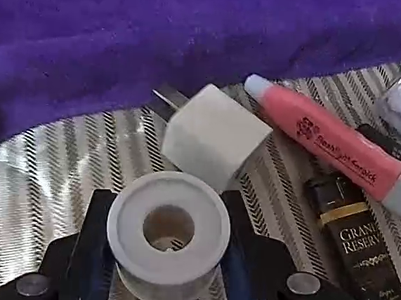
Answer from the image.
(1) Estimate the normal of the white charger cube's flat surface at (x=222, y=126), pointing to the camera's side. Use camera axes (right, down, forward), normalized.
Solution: x=0.15, y=-0.47, z=-0.87
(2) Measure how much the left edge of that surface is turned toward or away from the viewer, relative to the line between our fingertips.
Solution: toward the viewer by 4°
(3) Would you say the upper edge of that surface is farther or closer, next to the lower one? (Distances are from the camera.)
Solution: farther
